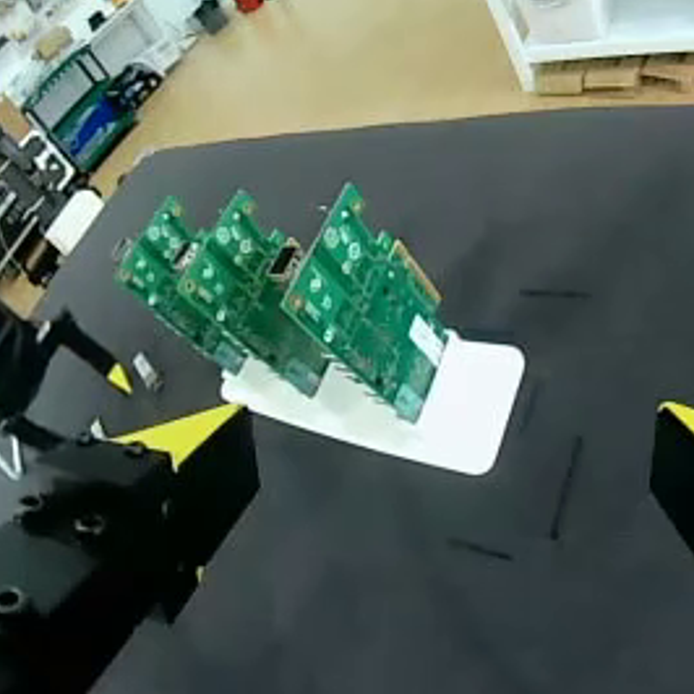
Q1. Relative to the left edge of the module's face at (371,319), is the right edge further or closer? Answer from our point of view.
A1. Further.

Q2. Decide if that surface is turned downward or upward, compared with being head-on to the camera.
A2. Down.

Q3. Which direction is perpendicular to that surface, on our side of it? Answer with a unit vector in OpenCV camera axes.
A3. x=0.74, y=0.13, z=-0.66

